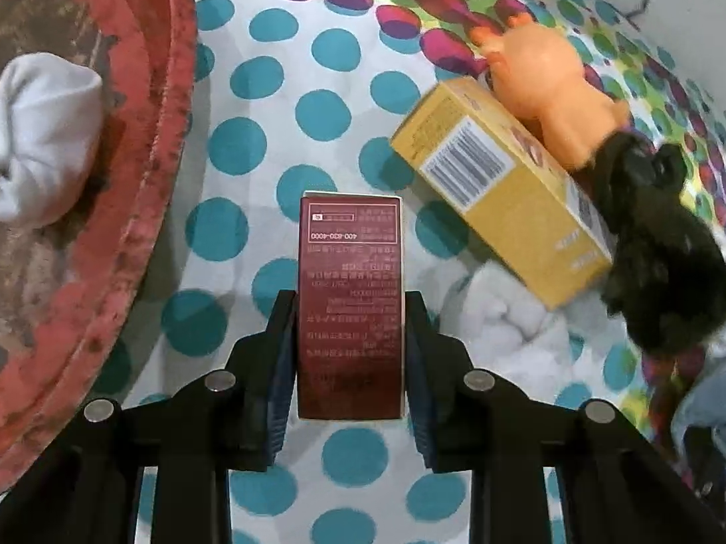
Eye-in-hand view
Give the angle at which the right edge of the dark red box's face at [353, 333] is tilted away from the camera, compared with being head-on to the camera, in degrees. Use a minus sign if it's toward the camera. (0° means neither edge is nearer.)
7
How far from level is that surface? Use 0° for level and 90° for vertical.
4°
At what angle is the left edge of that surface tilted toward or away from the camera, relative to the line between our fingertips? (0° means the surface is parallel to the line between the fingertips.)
6° toward the camera
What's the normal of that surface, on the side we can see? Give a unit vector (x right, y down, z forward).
[0.15, -0.15, -0.98]
